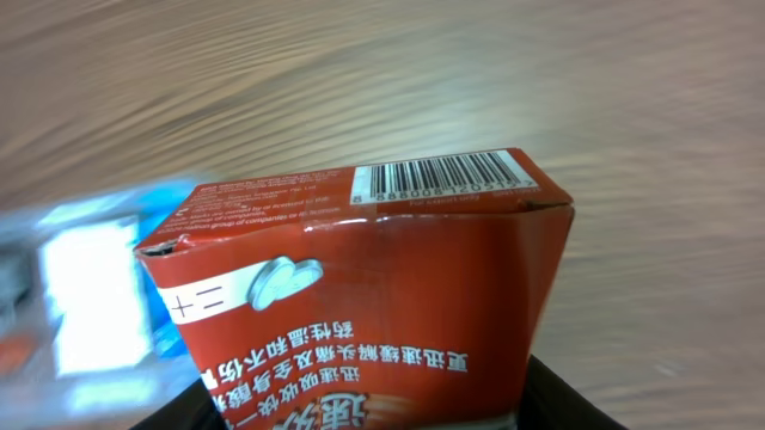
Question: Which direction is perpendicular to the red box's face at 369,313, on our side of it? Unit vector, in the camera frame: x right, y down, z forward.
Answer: x=0.02, y=0.38, z=-0.93

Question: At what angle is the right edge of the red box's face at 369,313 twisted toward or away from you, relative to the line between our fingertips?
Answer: 1 degree away.

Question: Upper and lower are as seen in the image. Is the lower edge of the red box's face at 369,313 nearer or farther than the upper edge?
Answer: Farther.

